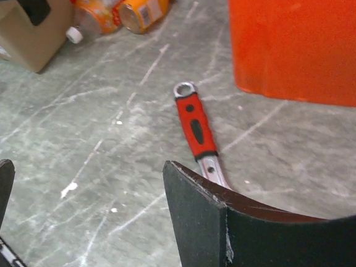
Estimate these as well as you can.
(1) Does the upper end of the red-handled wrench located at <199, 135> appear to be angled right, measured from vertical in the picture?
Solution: no
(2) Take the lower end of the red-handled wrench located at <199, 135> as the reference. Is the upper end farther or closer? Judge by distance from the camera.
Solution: farther
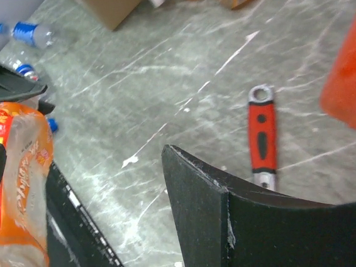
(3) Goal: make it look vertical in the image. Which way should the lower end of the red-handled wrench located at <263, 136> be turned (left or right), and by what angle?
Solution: turn it 3° left
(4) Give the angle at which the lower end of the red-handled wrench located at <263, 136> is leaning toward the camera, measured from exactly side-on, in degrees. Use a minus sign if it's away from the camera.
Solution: 16
